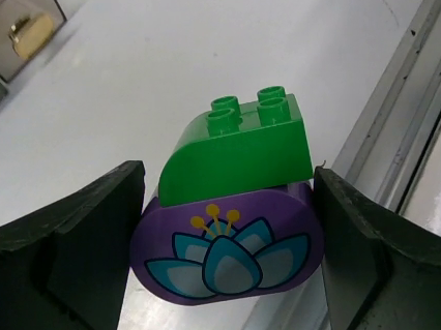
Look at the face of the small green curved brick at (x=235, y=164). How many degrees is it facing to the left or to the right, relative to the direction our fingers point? to the left by 1 deg
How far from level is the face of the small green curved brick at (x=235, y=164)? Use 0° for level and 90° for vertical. 31 deg
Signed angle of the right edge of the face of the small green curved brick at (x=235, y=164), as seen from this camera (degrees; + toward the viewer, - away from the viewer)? 2
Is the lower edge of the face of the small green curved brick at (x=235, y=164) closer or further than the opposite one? further
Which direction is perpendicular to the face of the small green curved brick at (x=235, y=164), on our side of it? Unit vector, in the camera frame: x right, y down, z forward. (-0.07, 0.26, -0.96)
